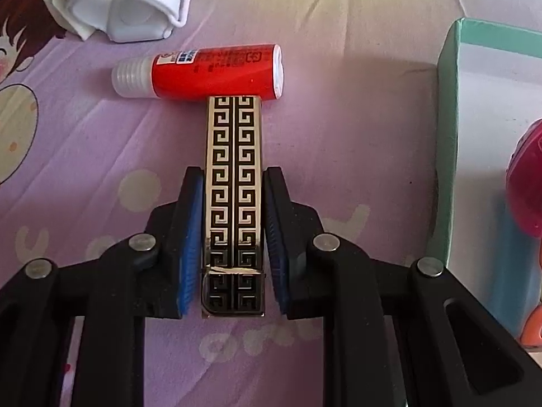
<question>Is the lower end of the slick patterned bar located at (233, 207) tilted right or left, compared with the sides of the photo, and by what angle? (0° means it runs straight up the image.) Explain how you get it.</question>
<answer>Ends: lower (234, 316); upper (231, 96)
Result: right by 1 deg</answer>
